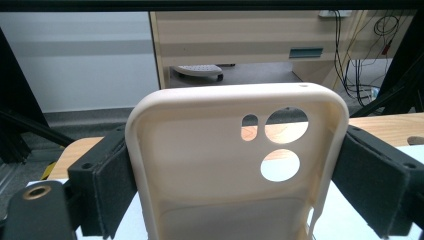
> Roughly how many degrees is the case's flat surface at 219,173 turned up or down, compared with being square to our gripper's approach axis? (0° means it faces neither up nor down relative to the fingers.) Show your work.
Normal (right, down, forward): x=0.11, y=0.45, z=-0.89
Fingers: x=0.00, y=-0.30, z=0.95
Result: 9 degrees down
